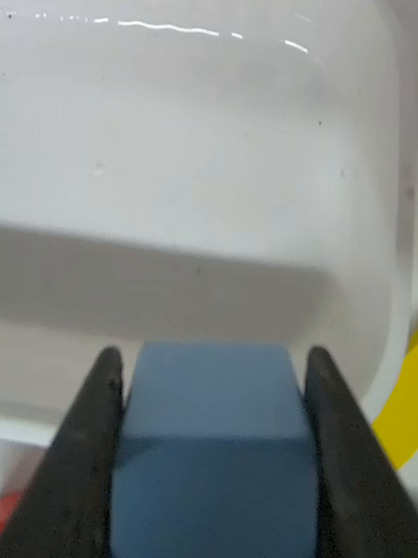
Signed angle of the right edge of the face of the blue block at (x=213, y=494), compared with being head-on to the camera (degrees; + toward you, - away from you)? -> -2
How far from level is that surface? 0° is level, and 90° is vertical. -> 5°.
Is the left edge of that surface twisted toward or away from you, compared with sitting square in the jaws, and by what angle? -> 2° toward.
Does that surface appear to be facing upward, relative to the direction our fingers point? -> Yes.
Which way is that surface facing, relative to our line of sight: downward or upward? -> Down.
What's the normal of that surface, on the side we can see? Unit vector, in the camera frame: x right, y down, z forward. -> [0.02, 0.07, -1.00]
